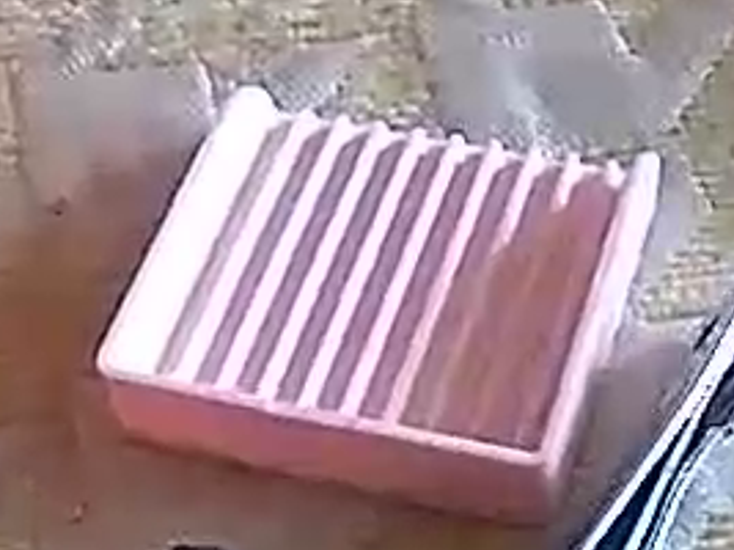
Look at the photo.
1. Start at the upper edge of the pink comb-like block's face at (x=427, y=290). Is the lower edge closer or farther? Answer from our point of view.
closer
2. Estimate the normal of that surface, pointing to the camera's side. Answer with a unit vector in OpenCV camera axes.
(-0.06, -0.66, -0.75)
